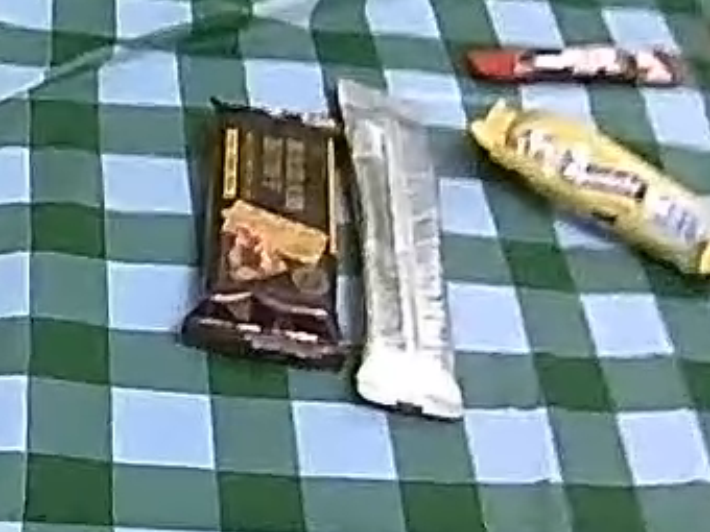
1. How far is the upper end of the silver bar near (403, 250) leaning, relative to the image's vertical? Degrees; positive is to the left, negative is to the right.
5
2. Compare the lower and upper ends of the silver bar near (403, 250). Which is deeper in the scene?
upper
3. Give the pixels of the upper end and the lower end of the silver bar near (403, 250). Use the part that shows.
(382, 75) and (416, 425)
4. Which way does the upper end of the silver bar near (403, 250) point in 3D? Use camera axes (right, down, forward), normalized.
[-0.05, -0.69, 0.72]
